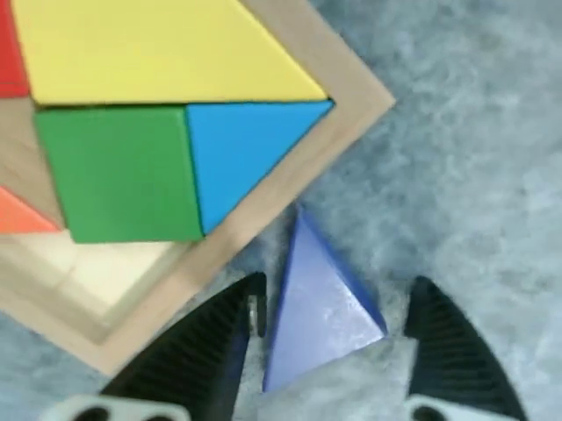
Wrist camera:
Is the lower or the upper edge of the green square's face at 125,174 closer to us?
upper
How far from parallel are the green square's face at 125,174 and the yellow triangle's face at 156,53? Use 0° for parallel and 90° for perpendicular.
1 degree
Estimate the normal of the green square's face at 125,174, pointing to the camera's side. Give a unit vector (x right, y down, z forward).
[-0.02, 0.39, -0.92]
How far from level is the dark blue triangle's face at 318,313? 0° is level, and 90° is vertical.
4 degrees
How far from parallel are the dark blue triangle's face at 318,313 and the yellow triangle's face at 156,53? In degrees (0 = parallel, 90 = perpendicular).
5 degrees
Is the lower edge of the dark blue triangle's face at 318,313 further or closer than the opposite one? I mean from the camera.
further
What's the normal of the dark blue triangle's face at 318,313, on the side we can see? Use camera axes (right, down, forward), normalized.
[-0.10, 0.35, -0.93]
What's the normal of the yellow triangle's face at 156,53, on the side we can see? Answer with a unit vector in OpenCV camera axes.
[-0.02, 0.37, -0.93]
